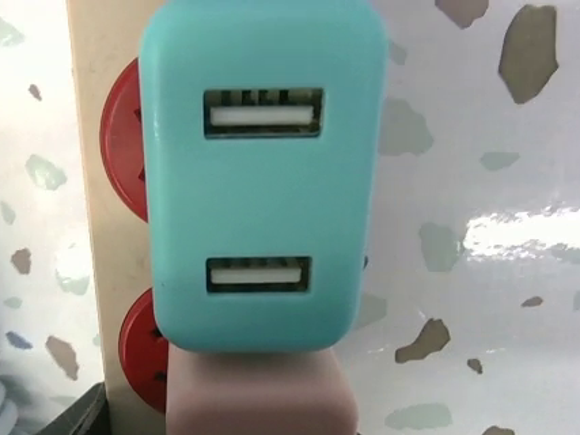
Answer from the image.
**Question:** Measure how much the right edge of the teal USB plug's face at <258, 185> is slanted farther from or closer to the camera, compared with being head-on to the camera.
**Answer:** Farther by 2 degrees.

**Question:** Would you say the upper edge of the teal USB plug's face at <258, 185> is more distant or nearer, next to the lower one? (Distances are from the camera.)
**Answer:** Nearer.

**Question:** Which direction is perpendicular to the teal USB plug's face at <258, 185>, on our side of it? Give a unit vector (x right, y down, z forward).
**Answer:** x=0.08, y=0.25, z=-0.96

